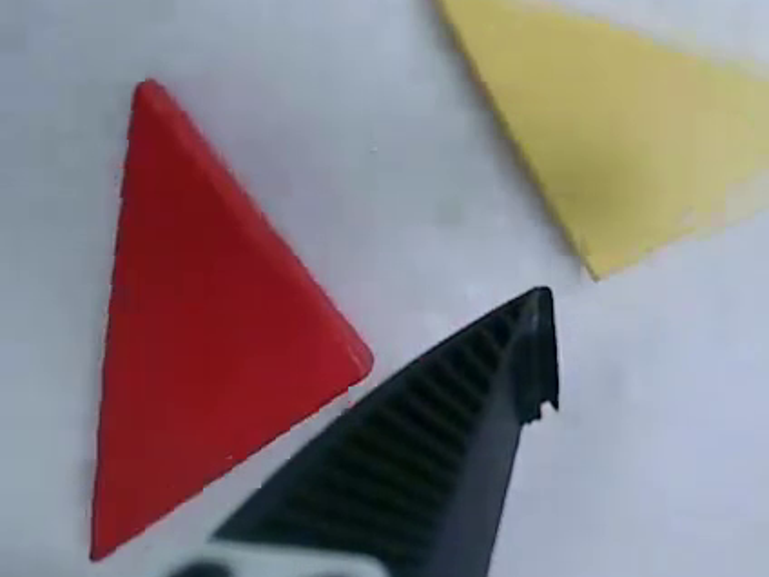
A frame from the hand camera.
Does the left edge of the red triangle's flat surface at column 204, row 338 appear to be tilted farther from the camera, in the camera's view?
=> yes
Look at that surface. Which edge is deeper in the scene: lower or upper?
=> the lower edge
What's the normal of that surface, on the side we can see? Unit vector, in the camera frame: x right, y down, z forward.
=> x=-0.16, y=0.34, z=-0.93
